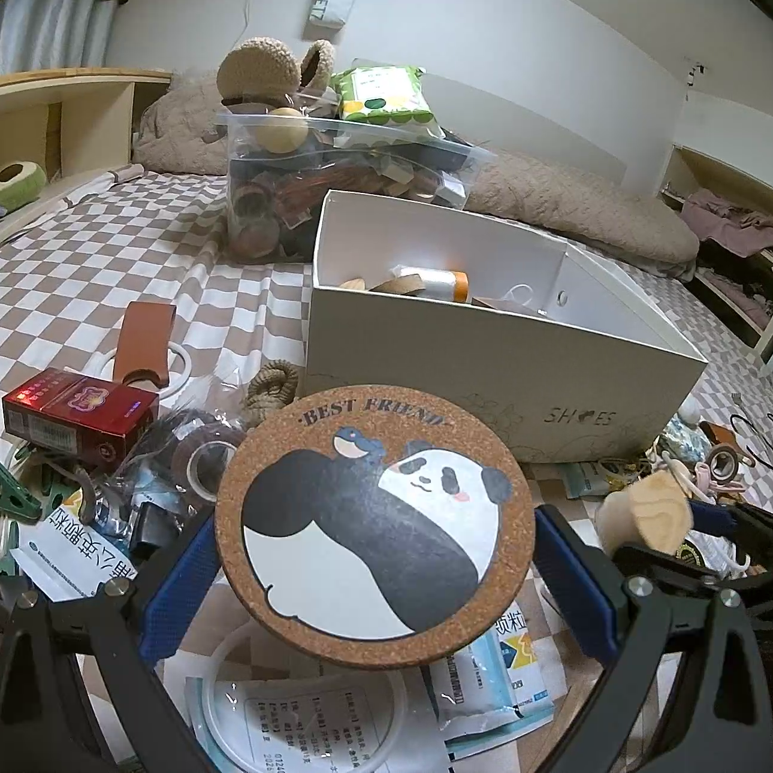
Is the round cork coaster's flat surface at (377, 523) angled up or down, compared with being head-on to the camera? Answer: up
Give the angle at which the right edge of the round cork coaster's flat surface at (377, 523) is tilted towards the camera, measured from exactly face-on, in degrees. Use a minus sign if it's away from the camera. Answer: -3
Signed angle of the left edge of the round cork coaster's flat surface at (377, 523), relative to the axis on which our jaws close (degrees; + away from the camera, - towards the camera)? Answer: -2
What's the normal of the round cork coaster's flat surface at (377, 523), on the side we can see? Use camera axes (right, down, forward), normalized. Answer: [0.07, -0.71, -0.71]
